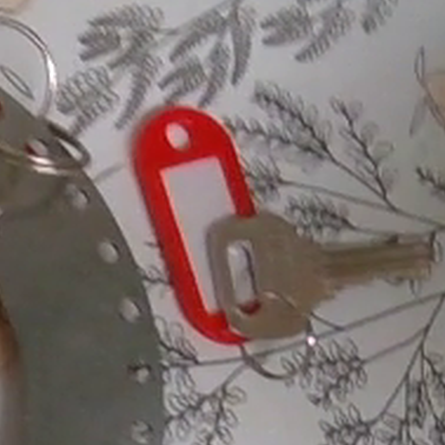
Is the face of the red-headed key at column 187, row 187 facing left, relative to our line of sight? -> No.
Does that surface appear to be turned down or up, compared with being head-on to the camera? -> Up.
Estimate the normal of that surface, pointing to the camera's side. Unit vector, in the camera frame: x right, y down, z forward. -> [0.46, -0.30, -0.83]
